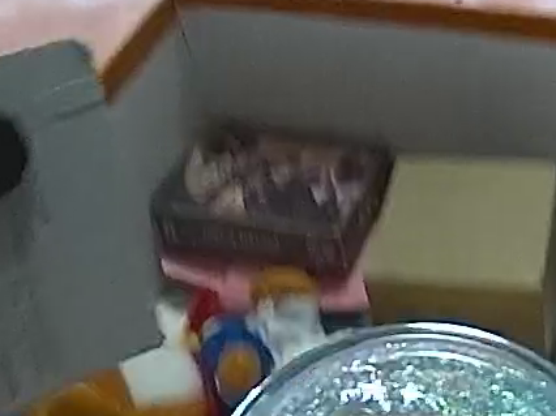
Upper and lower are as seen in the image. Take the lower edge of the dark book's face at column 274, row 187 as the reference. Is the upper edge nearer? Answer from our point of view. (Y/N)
N

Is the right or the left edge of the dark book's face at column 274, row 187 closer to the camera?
Right

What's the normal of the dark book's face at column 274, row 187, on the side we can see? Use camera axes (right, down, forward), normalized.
x=-0.19, y=-0.74, z=-0.65

